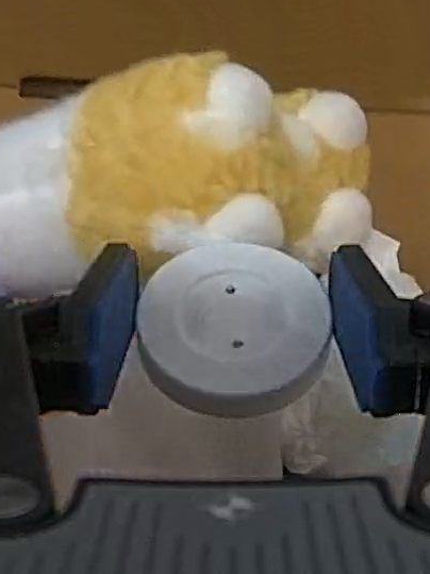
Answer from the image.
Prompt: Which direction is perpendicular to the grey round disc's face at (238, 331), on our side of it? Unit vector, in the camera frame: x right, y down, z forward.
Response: [0.00, -0.42, -0.91]

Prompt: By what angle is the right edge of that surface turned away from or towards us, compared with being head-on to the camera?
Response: Away by 2 degrees

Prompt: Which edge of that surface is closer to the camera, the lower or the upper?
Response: Lower

